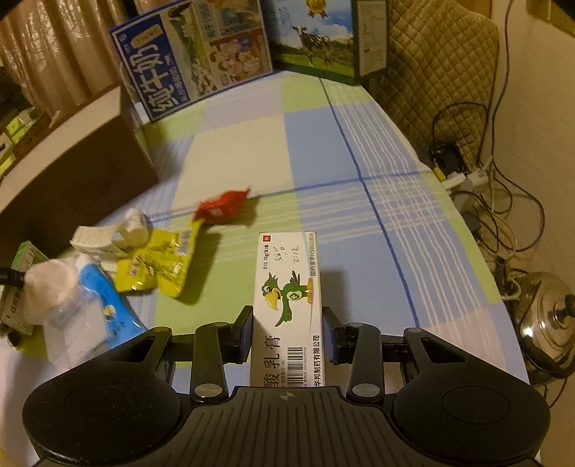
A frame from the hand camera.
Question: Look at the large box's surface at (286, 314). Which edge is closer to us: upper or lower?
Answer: Lower.

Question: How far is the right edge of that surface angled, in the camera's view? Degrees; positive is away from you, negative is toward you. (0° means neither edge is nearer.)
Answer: -3

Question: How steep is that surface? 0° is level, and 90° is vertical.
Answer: 6°.

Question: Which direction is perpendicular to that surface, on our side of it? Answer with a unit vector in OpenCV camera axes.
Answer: (-0.04, -0.57, -0.82)

